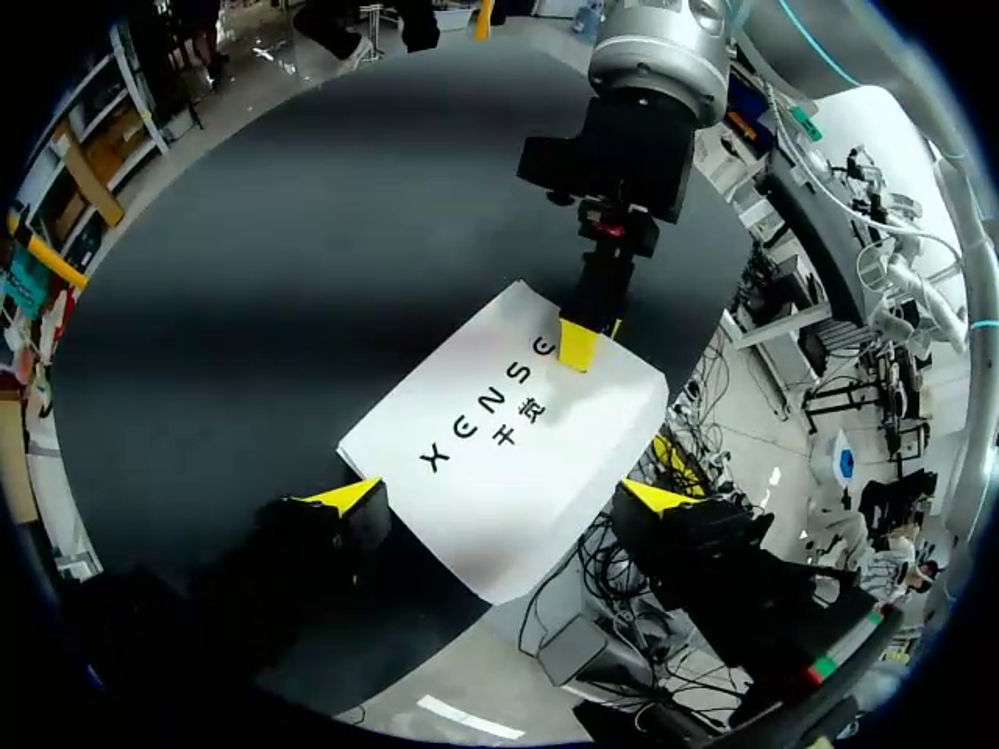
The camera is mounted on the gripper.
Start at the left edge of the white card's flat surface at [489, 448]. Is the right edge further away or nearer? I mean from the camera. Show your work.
Normal (right, down, forward): [-0.13, -0.50, -0.86]
Result: nearer
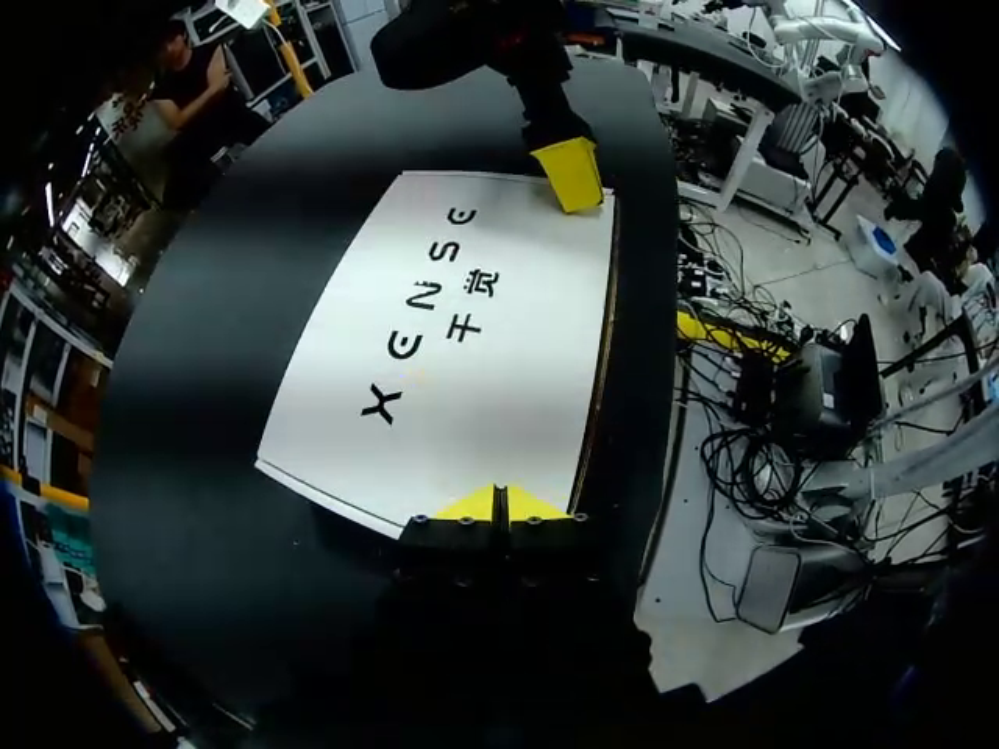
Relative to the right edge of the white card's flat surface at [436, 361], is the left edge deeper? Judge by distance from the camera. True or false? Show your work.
Normal (right, down, forward): [-0.10, -0.36, -0.93]
Result: true
